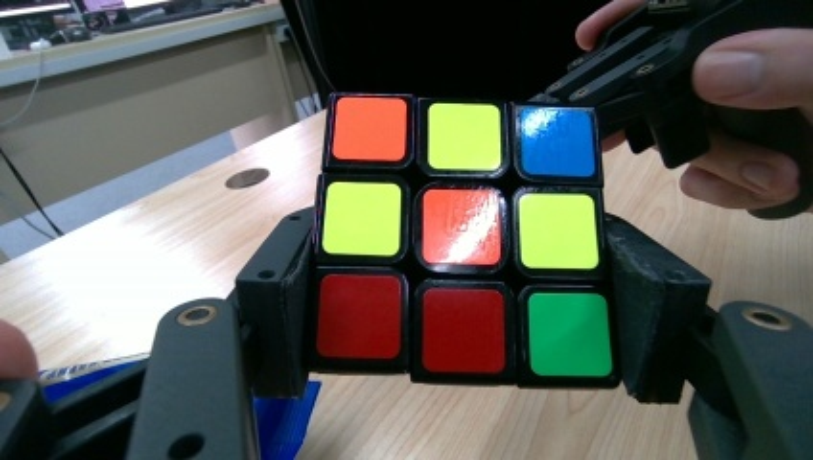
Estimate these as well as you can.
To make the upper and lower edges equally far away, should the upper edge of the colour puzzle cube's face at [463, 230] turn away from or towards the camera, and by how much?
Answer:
turn it 12° towards the camera
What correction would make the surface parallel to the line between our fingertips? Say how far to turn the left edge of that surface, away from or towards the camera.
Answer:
turn it 1° towards the camera
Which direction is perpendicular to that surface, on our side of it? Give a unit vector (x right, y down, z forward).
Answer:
(-0.02, -0.22, -0.98)
